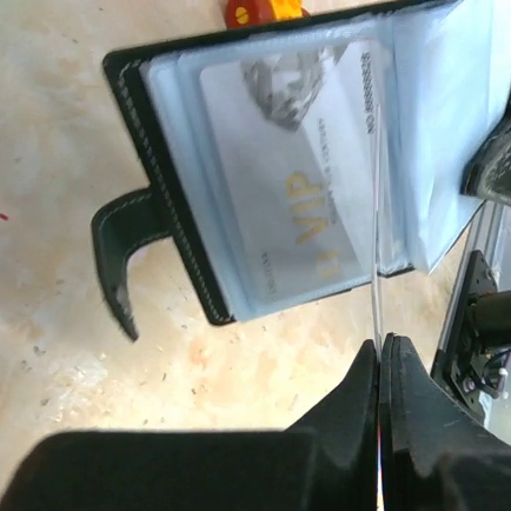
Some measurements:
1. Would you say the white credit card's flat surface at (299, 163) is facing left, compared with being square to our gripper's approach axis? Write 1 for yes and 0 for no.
0
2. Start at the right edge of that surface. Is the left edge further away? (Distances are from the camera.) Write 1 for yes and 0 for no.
0
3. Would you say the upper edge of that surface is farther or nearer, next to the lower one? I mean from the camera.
Nearer.
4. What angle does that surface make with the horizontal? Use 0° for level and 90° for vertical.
51°.
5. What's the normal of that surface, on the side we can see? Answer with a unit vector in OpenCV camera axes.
[0.27, 0.53, -0.80]
